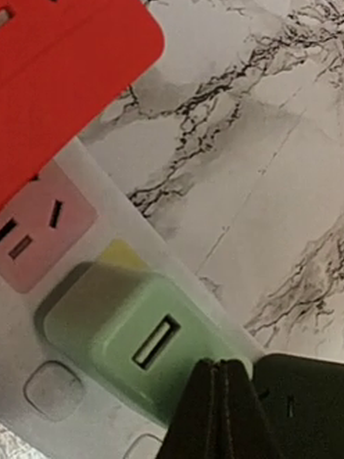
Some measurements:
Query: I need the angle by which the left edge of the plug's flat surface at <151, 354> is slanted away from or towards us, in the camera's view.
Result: Towards us by 27 deg
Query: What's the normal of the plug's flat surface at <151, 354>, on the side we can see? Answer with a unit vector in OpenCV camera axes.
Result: (0.48, -0.01, -0.88)
